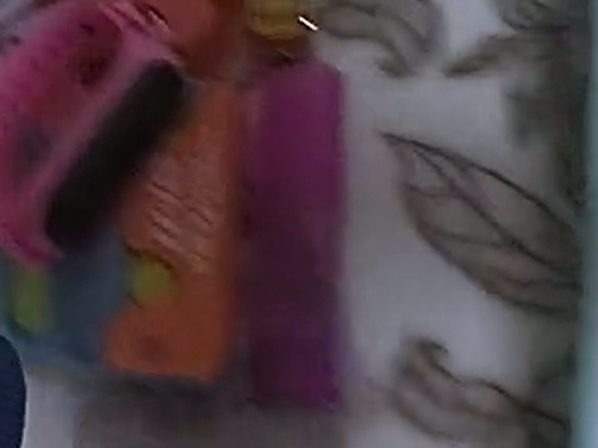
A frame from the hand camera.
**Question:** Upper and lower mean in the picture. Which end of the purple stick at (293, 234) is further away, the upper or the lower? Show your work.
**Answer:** Ends: lower (294, 412); upper (294, 57)
Axis, upper to lower (right, down, forward): [0.00, 0.95, -0.32]
Result: the upper end

